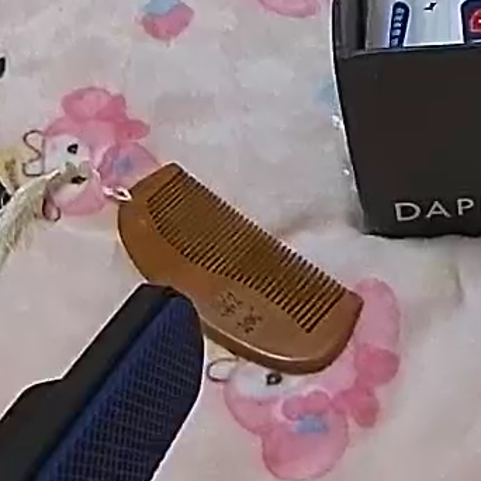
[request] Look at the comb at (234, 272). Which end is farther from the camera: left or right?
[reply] Left.
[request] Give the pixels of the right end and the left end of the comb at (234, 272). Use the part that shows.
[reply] (337, 357) and (135, 182)
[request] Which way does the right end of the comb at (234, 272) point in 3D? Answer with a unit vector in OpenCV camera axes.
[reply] (0.65, 0.54, -0.53)
